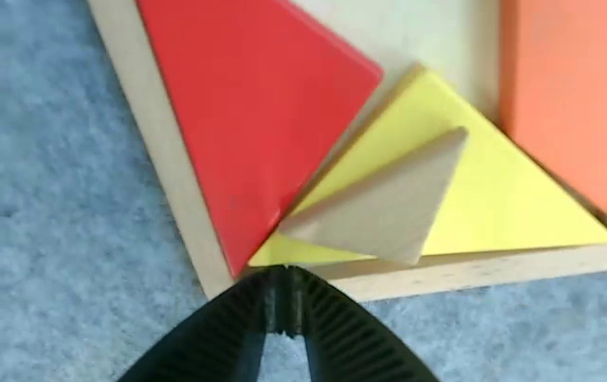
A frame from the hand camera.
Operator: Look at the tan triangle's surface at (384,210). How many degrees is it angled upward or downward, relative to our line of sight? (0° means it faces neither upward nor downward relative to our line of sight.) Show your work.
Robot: Normal (right, down, forward): (-0.04, 0.44, -0.90)
Result: downward by 29°
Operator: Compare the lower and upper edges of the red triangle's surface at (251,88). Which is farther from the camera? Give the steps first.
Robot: Normal (right, down, forward): (-0.06, 0.42, -0.90)
Result: the lower edge
